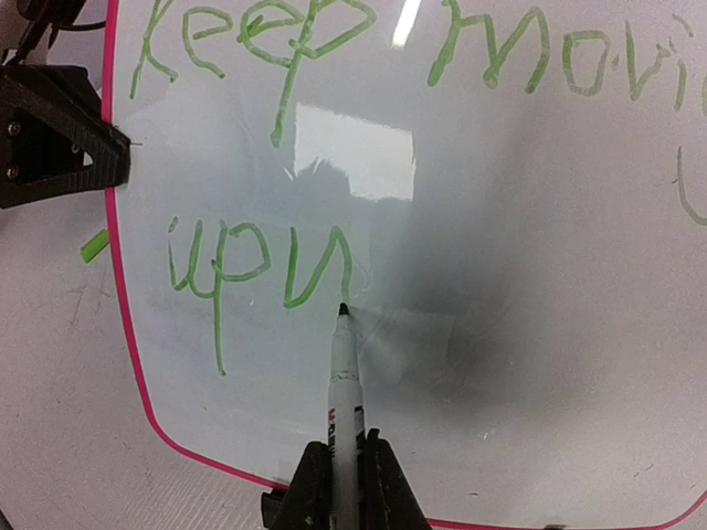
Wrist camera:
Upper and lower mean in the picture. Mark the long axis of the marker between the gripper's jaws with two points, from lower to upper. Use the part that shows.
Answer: [349, 529] and [343, 304]
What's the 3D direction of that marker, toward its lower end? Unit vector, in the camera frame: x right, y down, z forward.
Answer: (0.04, 0.49, -0.87)
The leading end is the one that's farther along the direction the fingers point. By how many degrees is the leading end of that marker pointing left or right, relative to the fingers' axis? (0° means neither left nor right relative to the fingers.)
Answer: 1° left.
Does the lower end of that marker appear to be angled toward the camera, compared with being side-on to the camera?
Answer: Yes.
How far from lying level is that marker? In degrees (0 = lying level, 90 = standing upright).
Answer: 28°.
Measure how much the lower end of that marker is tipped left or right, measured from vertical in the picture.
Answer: 2° right.
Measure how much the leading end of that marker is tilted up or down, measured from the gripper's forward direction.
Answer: 3° up.
